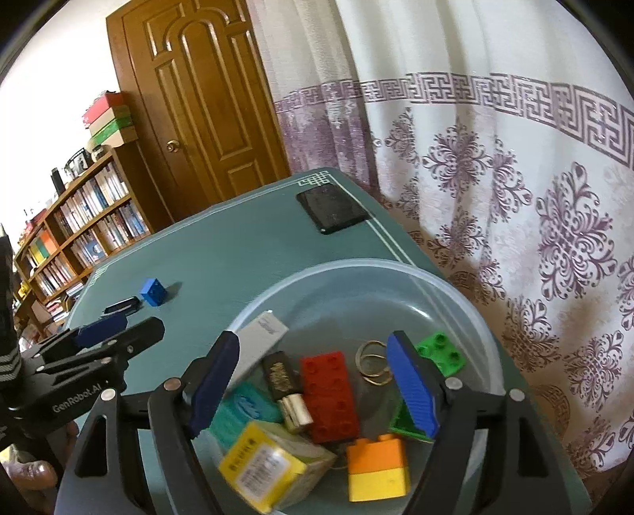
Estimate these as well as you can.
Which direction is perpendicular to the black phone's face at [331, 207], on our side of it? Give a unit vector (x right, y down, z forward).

(-0.24, -0.76, -0.61)

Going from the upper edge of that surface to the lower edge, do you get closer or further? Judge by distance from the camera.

Closer

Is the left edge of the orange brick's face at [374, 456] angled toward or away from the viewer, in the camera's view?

Away

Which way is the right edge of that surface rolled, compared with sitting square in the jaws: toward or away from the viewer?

Toward

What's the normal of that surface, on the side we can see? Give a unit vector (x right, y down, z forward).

(-0.39, -0.75, -0.54)

